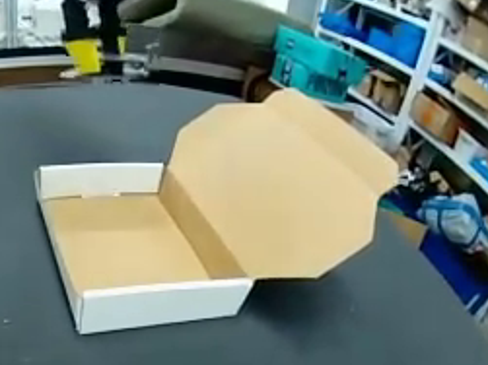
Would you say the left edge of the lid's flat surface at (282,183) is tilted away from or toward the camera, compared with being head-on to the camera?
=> away
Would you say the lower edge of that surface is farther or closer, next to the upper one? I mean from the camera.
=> closer
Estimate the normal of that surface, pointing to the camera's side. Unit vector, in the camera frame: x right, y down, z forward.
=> x=-0.28, y=-0.64, z=-0.72
